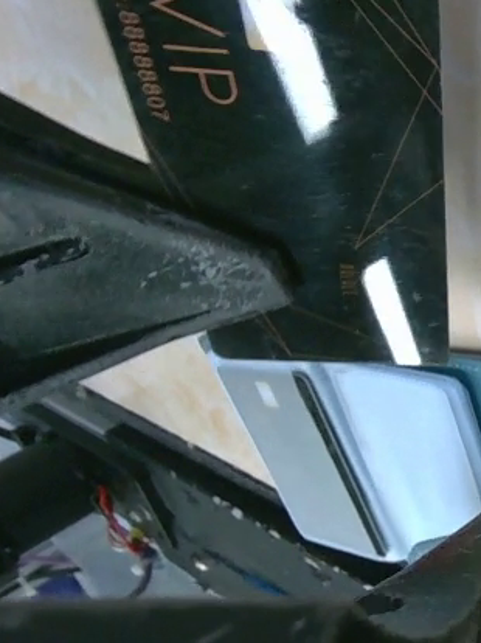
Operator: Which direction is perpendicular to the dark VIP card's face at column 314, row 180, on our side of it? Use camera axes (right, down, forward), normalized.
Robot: [-0.29, 0.61, -0.74]
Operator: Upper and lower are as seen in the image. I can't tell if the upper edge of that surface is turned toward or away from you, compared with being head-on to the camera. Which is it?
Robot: Toward.
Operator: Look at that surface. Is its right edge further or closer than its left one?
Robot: Closer.
